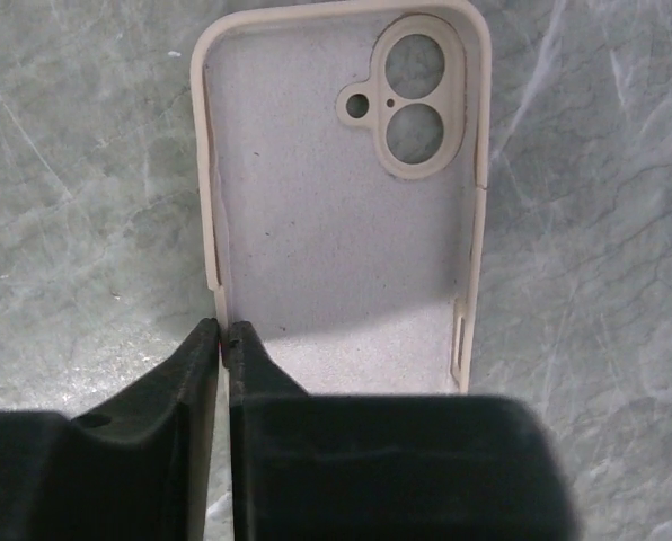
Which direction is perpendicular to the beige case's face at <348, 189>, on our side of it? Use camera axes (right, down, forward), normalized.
[0.20, 0.31, -0.93]
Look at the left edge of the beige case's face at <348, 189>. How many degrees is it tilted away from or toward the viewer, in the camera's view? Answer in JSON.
{"direction": "toward", "degrees": 14}
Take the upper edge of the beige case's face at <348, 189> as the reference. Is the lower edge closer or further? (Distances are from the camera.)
Further.
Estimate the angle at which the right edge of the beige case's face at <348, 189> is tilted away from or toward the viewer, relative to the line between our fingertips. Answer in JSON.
{"direction": "away", "degrees": 2}
